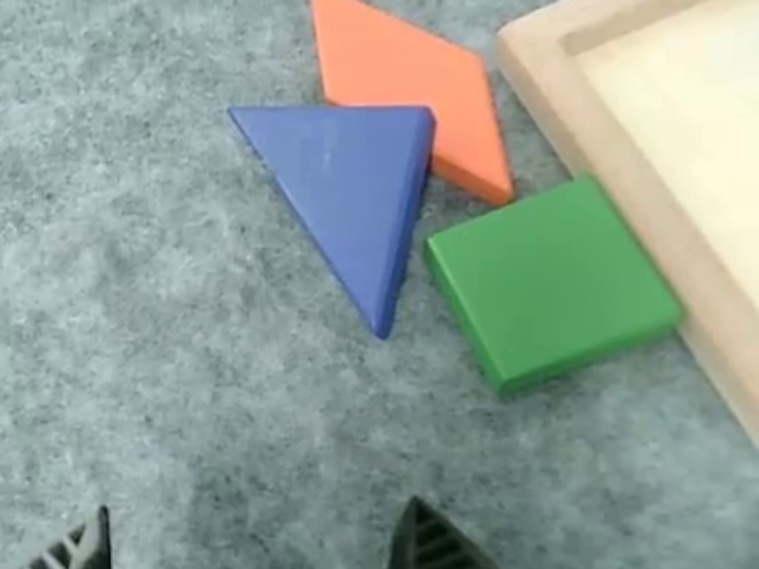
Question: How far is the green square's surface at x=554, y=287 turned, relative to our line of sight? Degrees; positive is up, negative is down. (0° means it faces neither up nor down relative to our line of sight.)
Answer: 27

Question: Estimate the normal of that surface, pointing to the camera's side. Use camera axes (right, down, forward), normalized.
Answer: (0.03, -0.46, -0.89)

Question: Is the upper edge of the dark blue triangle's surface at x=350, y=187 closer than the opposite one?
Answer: no

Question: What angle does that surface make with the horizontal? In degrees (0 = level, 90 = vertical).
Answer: 13 degrees

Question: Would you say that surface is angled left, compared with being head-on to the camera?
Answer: yes

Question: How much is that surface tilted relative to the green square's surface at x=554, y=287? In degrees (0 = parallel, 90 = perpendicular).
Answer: 13 degrees

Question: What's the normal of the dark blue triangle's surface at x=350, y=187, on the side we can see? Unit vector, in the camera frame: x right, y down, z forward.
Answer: (-0.15, -0.32, -0.93)

